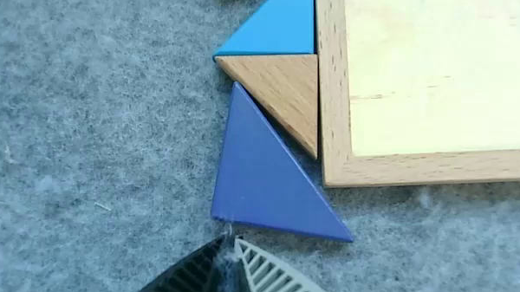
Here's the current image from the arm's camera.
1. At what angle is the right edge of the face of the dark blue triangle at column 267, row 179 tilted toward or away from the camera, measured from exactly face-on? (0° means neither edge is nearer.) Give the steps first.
Normal (right, down, forward): [-0.06, -0.18, -0.98]
Result: 2 degrees toward the camera
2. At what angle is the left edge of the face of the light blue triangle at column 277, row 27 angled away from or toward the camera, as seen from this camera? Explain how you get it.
Normal (right, down, forward): [-0.07, -0.19, -0.98]
Result: 2 degrees away from the camera
